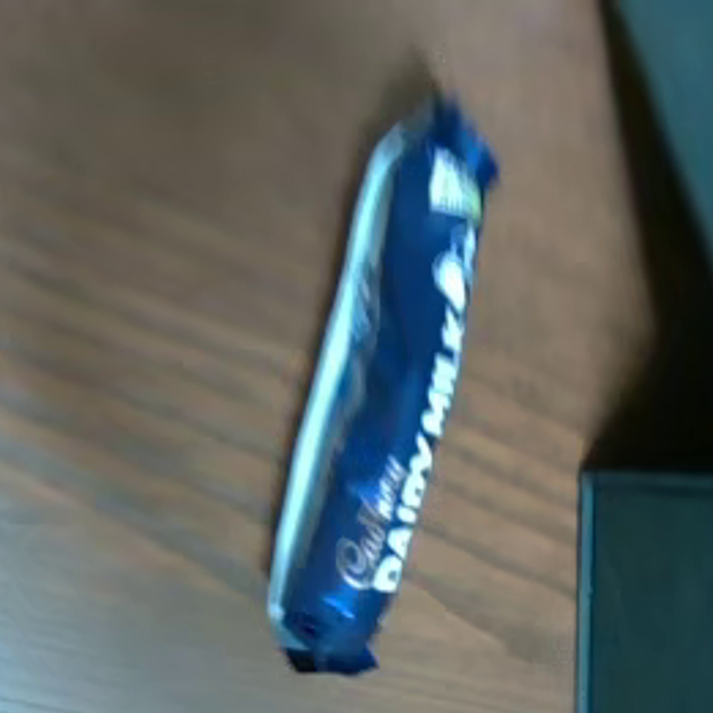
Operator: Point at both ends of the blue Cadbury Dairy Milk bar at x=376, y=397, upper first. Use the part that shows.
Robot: x=447, y=102 and x=310, y=672
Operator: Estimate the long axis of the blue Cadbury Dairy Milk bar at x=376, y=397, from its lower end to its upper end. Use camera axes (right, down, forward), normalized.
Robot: [0.23, -0.96, 0.16]
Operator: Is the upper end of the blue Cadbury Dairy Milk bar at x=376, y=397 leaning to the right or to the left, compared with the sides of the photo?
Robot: to the right
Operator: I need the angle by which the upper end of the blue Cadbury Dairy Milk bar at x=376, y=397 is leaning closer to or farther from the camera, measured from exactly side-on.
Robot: 7° farther from the camera
